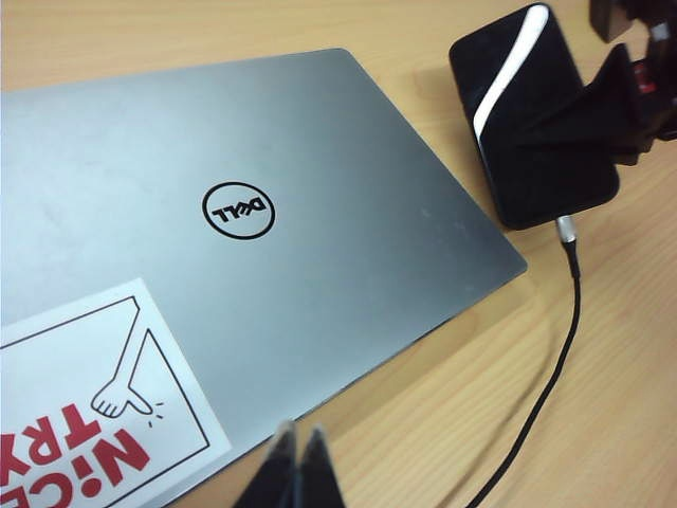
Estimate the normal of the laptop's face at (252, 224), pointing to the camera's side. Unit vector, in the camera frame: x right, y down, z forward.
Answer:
(0.33, -0.53, -0.78)
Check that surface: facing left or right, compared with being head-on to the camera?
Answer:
right
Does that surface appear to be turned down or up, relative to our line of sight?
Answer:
up
